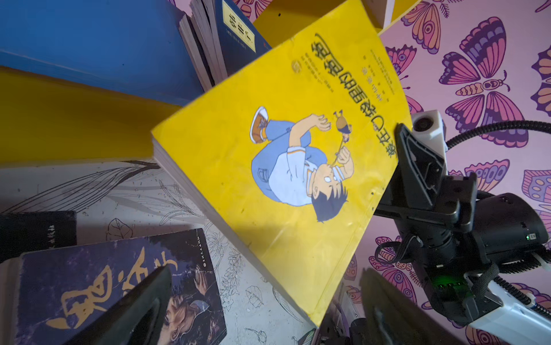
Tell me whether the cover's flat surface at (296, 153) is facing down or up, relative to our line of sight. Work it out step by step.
Normal (right, down, forward): x=0.49, y=-0.09, z=-0.87
Result: Up
